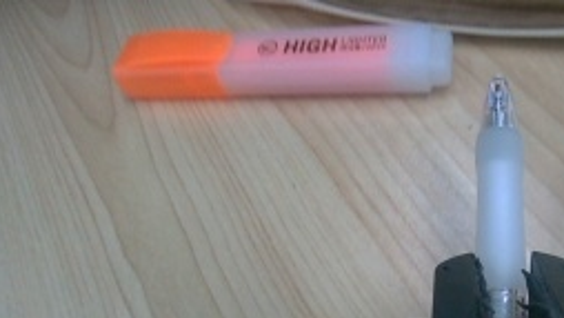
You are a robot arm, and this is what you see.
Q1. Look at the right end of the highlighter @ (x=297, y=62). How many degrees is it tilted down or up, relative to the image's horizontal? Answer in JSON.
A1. {"direction": "up", "degrees": 3}

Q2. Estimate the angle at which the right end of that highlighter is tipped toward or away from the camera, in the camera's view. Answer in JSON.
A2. {"direction": "toward", "degrees": 24}

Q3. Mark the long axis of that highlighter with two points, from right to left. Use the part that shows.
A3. (x=452, y=56) and (x=113, y=71)

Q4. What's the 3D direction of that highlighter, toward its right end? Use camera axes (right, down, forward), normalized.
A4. x=0.91, y=-0.06, z=-0.42

